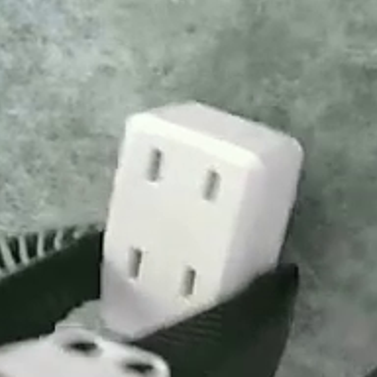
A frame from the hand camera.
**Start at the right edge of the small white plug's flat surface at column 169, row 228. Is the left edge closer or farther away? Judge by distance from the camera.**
Farther away.

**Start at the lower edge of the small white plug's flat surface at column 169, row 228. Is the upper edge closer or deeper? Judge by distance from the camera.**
Closer.

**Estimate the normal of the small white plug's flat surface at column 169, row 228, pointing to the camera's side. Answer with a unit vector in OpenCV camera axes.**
(-0.64, 0.18, -0.74)

